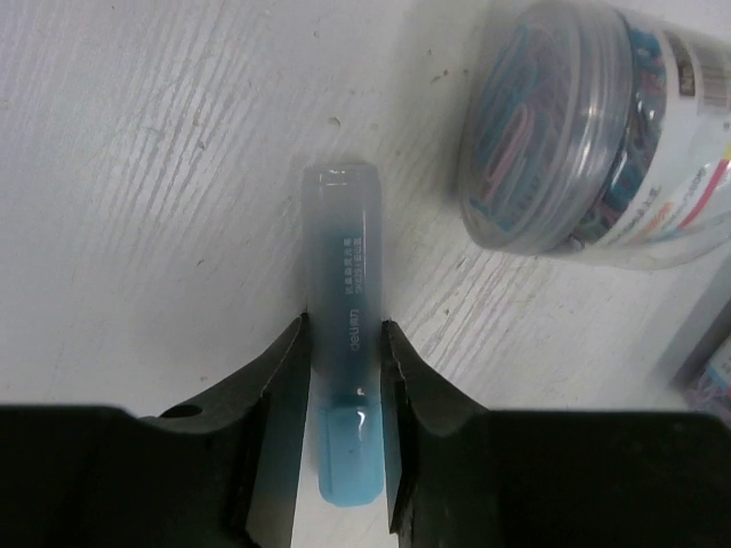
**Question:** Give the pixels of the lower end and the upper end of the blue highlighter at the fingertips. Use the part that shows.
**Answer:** column 350, row 506 and column 342, row 165

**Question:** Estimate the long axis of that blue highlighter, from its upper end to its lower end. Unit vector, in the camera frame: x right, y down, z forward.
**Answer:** x=0.01, y=0.98, z=0.20

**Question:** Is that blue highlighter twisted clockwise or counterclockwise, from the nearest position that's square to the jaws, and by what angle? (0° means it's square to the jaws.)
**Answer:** 2° CCW

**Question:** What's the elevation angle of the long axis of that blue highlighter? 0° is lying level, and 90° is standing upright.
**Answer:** 5°

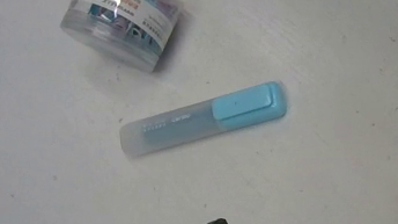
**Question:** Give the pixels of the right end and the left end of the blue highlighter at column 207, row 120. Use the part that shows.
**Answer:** column 285, row 96 and column 121, row 145

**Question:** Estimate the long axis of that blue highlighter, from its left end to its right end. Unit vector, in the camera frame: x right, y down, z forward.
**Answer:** x=0.84, y=-0.28, z=-0.47

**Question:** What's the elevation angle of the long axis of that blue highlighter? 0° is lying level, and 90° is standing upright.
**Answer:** 2°

